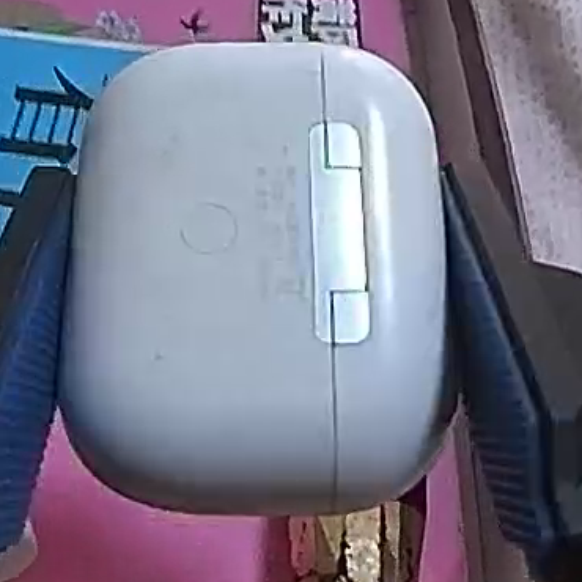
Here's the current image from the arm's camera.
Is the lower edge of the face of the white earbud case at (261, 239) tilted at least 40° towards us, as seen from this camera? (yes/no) No.
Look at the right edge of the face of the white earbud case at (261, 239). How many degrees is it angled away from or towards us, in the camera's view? 3° away.
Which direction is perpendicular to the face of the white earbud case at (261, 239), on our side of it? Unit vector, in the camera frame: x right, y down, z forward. [0.08, -0.33, -0.94]
